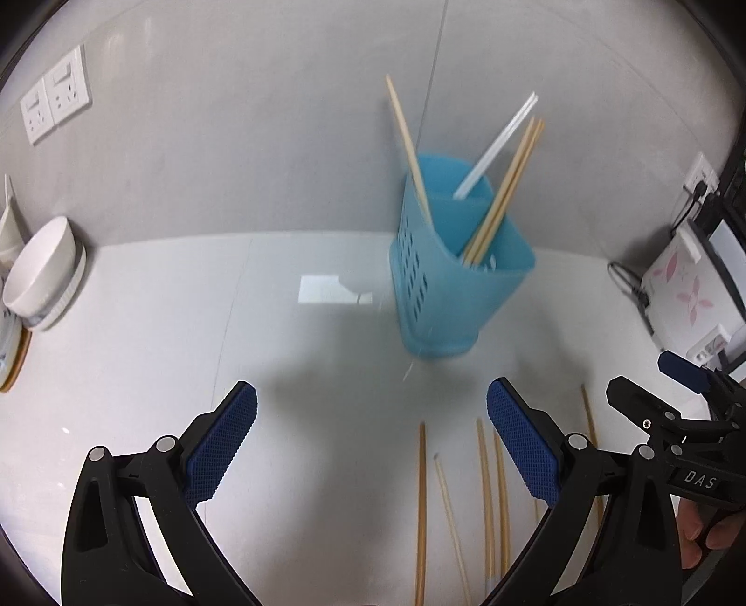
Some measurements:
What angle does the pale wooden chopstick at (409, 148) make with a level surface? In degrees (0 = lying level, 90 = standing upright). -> 38°.
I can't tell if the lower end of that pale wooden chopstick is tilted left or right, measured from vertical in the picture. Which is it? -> Right.
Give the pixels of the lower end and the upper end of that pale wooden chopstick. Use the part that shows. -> (429, 224) and (385, 75)
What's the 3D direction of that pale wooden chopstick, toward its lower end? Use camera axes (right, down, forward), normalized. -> (0.21, 0.97, 0.09)
